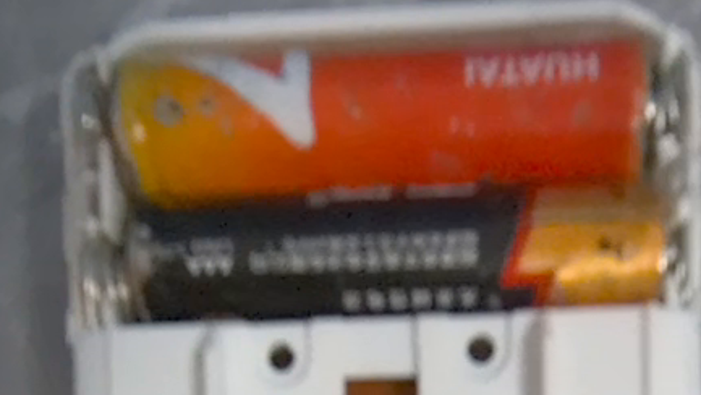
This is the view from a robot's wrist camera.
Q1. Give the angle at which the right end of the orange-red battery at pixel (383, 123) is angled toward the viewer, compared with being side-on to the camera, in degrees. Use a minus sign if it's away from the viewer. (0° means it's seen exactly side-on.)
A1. 5

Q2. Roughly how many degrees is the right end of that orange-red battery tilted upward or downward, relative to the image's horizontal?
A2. 1 deg up

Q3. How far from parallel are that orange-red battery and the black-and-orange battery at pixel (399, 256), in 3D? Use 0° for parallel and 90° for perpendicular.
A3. 2 deg

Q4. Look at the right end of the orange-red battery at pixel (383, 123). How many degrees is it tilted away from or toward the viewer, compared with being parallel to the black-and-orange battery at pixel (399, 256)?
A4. 0 deg

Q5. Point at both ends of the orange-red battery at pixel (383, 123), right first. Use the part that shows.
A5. (647, 119) and (116, 127)

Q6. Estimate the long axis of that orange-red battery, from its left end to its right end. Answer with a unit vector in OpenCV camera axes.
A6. x=0.99, y=-0.02, z=-0.11

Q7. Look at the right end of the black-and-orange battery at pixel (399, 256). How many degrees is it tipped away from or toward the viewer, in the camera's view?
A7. 4 deg toward

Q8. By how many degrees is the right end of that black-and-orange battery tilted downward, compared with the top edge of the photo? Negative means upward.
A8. -3

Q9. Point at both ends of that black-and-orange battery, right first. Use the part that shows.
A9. (670, 241) and (129, 272)

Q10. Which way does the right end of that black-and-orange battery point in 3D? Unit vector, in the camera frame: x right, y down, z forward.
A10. x=0.99, y=-0.06, z=-0.11

